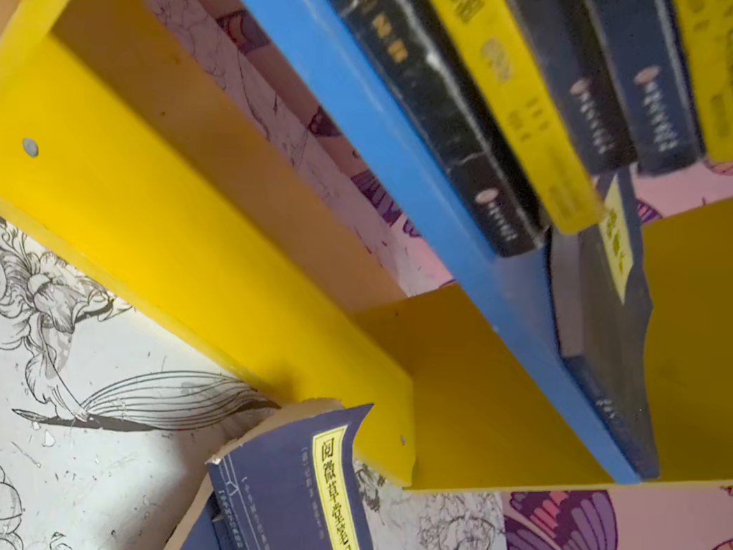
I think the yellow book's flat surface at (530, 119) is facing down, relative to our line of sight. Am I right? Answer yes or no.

yes

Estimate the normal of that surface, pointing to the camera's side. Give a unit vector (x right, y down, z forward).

[0.22, 0.74, -0.64]

